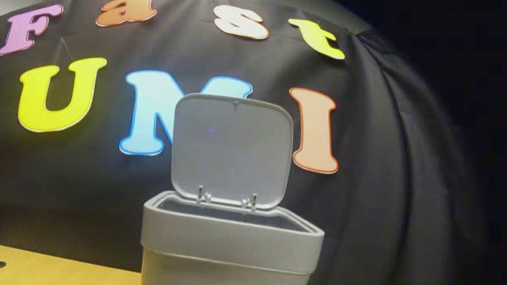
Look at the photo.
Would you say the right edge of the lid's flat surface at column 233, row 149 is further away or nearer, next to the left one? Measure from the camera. further away
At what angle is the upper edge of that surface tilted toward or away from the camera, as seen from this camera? 0 degrees
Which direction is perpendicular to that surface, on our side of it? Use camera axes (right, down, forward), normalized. (0.25, -0.02, -0.97)
